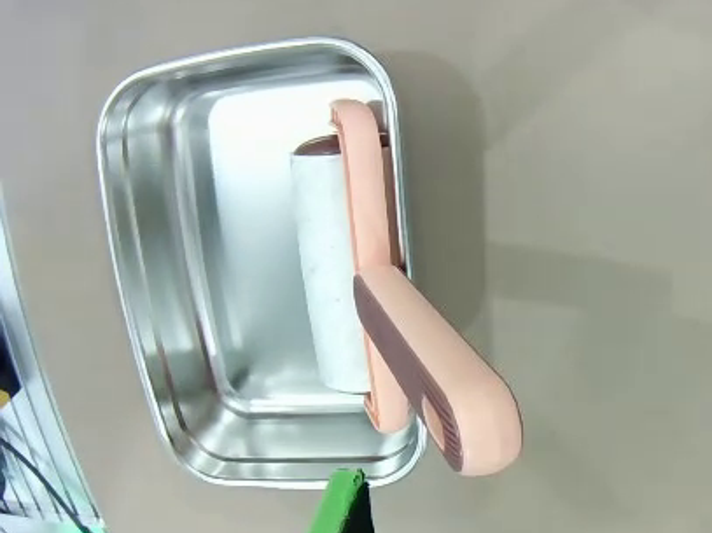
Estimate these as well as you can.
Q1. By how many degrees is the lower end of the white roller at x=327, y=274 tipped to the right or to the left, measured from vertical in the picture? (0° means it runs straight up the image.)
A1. to the right by 8 deg

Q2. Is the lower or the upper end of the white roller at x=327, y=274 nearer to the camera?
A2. the upper end

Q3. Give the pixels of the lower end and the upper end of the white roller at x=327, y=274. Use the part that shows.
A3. x=346, y=396 and x=313, y=151

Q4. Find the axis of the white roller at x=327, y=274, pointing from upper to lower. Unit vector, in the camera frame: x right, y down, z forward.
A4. (0.12, 0.95, 0.29)

